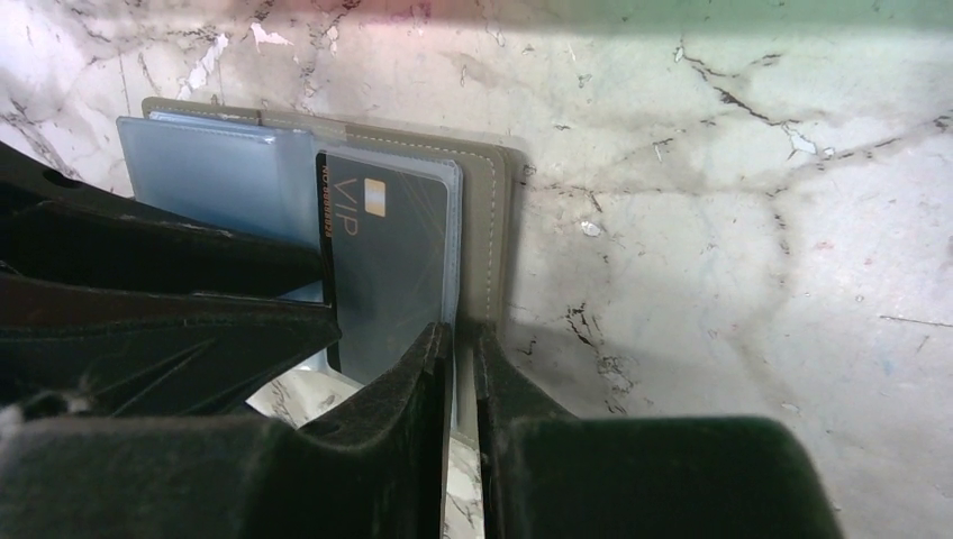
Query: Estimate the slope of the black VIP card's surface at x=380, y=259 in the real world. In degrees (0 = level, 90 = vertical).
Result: 2 degrees
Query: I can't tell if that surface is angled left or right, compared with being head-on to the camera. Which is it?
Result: left
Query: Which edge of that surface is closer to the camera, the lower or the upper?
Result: upper
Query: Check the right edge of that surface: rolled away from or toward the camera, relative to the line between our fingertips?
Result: toward
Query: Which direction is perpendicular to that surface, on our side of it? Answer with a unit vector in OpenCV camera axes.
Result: x=-0.48, y=0.32, z=-0.82
